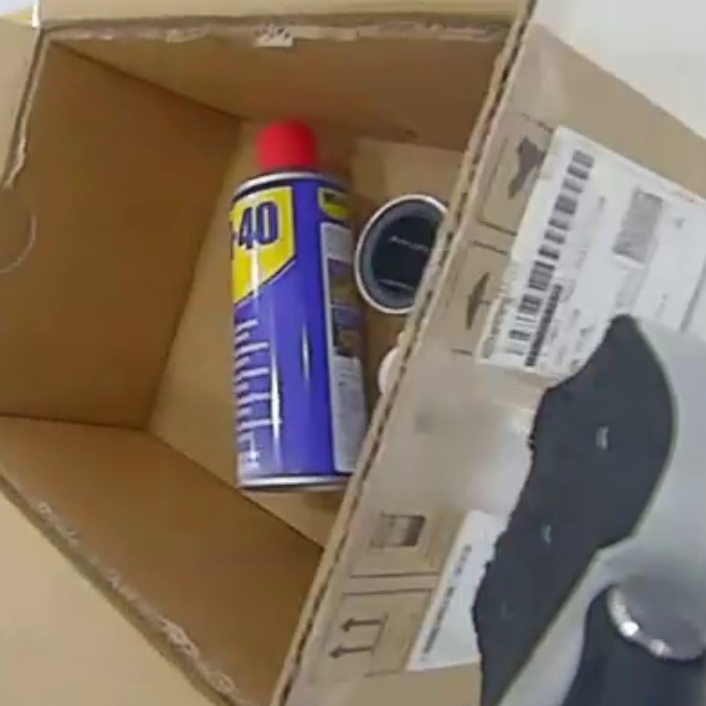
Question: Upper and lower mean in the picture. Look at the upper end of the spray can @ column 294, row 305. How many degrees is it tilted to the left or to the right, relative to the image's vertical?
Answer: 6 deg left

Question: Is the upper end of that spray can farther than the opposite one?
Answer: Yes

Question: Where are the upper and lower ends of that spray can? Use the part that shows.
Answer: column 274, row 122 and column 312, row 488

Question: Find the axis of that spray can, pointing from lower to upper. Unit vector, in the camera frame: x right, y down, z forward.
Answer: [-0.11, -0.98, 0.18]

